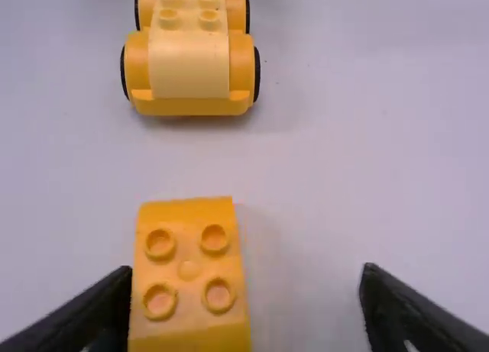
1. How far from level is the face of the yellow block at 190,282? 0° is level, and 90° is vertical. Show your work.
Normal (right, down, forward): x=0.08, y=-0.52, z=-0.85
Up: x=0.08, y=-0.54, z=-0.84
Result: 1°
